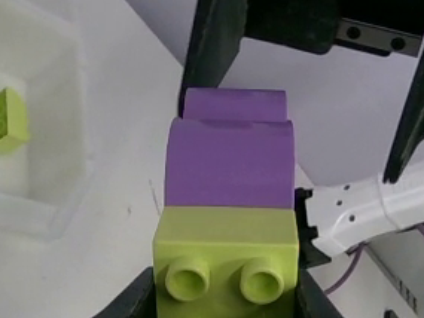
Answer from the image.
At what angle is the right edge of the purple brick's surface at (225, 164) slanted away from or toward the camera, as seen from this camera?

1 deg toward.

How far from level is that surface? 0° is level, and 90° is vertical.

52 deg.

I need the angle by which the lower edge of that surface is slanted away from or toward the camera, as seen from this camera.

20 deg toward.

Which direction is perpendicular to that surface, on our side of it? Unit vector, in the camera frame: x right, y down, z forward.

x=-0.03, y=-0.35, z=-0.94

